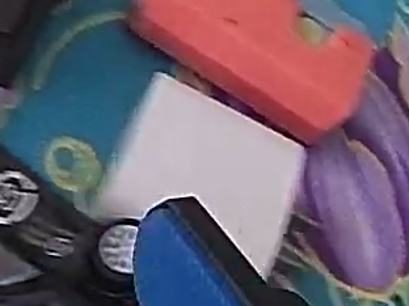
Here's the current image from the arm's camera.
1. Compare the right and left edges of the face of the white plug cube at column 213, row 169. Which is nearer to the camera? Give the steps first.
Normal (right, down, forward): [0.40, -0.41, -0.82]
Result: left
